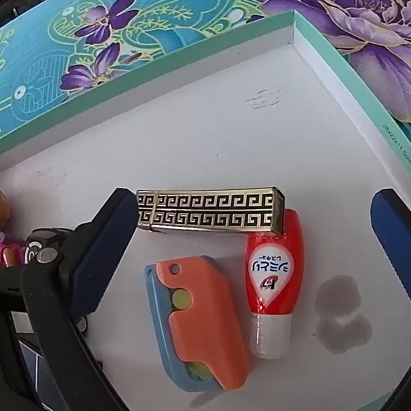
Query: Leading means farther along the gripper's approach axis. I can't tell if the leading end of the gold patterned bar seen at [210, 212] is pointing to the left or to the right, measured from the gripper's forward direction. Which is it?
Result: left
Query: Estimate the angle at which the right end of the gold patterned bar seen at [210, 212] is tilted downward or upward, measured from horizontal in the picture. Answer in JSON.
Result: {"direction": "none", "degrees": 0}
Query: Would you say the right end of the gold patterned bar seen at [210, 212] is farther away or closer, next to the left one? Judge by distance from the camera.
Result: closer
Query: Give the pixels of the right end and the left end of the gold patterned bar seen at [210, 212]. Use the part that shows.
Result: [285, 209] and [135, 210]
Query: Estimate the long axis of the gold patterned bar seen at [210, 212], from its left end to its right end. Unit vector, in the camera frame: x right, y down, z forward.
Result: (0.87, -0.02, -0.50)
